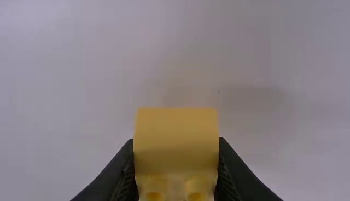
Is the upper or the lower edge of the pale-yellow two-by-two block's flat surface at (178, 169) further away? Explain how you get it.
Normal (right, down, forward): x=0.03, y=0.21, z=-0.98
Result: lower
